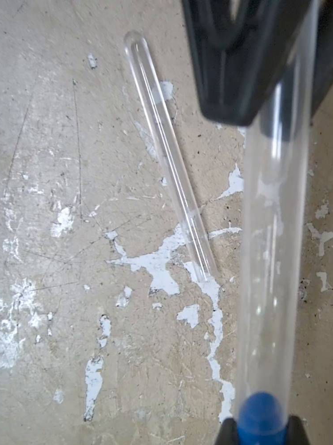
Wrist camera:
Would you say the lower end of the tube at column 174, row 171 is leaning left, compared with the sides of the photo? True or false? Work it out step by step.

Ends: lower column 209, row 280; upper column 130, row 31
Result: false

